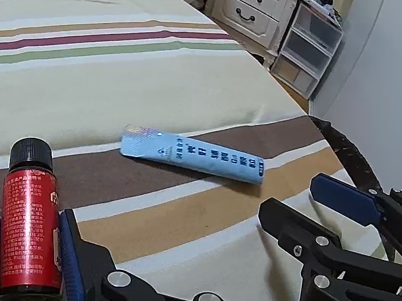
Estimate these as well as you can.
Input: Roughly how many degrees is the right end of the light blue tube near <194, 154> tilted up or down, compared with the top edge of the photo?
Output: 14 degrees down.
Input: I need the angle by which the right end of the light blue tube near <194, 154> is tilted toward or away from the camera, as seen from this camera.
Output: 12 degrees away.
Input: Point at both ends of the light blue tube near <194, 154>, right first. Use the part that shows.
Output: <264, 173> and <122, 137>
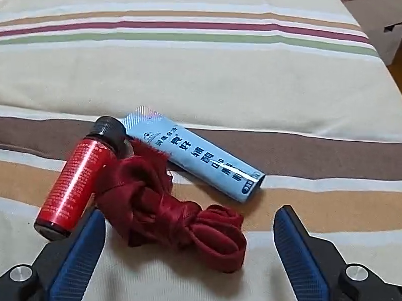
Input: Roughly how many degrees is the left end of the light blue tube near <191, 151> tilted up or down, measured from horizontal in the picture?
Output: 32 degrees up.
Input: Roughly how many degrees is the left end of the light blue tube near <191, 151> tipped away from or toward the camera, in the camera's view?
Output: 30 degrees away.
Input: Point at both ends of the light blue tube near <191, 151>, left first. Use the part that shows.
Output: <126, 110> and <256, 191>
